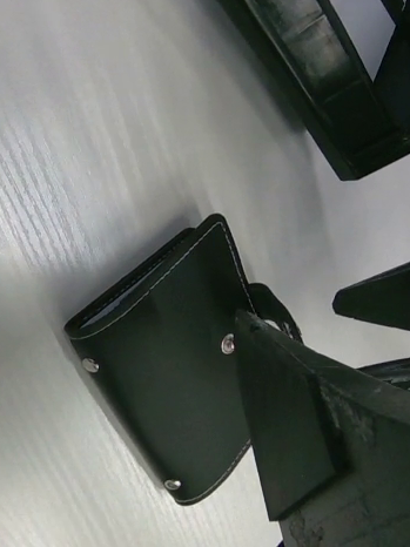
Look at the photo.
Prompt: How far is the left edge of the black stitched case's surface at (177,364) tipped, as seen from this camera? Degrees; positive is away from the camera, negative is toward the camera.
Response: -41

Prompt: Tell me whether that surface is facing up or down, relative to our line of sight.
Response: Down

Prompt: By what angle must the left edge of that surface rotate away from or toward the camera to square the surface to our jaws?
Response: Turn it away from the camera by 32 degrees

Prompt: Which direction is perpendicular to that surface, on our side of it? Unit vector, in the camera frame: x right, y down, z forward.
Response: [0.68, 0.15, -0.72]

